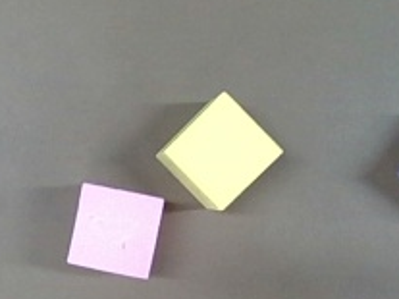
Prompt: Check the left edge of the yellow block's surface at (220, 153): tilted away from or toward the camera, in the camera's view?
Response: Toward the camera.

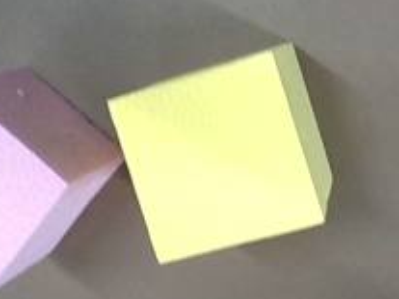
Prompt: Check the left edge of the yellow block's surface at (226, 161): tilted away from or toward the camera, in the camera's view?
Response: Away from the camera.

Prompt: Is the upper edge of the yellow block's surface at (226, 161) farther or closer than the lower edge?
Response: Closer.

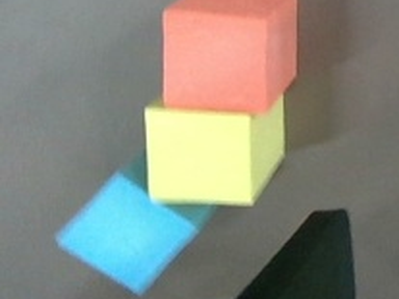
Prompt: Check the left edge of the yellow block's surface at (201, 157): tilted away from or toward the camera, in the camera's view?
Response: Away from the camera.

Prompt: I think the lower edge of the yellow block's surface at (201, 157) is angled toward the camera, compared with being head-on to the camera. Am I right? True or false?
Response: False.

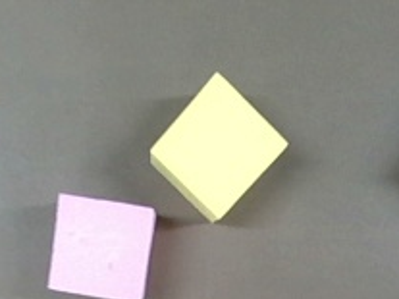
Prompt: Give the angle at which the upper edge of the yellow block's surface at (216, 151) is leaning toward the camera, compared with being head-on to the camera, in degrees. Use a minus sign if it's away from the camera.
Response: -7

